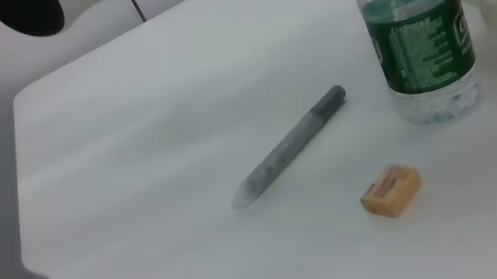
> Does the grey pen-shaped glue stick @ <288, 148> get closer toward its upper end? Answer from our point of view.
no
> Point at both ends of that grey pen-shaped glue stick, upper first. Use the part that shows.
<344, 89> and <232, 208>
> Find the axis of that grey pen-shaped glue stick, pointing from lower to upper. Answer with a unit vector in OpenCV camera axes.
x=0.63, y=-0.64, z=0.44
